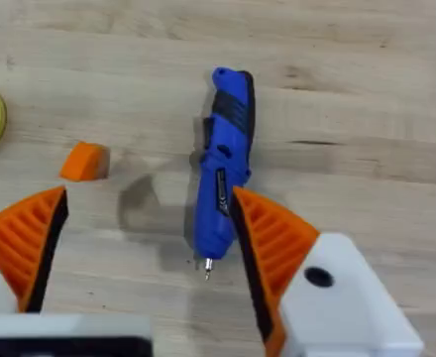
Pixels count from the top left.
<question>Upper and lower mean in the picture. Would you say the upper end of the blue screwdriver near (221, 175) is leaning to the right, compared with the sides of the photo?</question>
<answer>Yep.</answer>
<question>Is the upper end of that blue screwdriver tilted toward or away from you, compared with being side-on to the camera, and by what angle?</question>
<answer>4° away from me.</answer>
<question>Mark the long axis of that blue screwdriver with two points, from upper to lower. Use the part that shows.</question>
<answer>(240, 69) and (203, 279)</answer>
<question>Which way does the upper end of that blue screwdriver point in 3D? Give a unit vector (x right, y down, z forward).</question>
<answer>[0.17, -0.98, 0.06]</answer>
